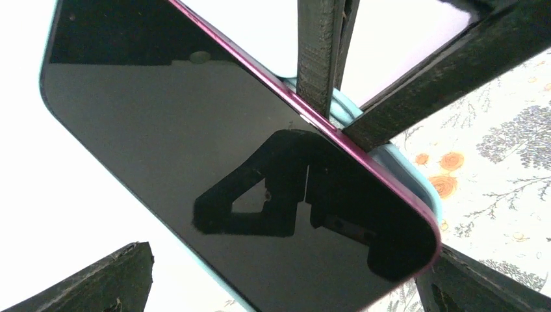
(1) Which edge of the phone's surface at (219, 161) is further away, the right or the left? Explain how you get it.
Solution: Normal (right, down, forward): x=-0.35, y=0.30, z=-0.89
Result: the left edge
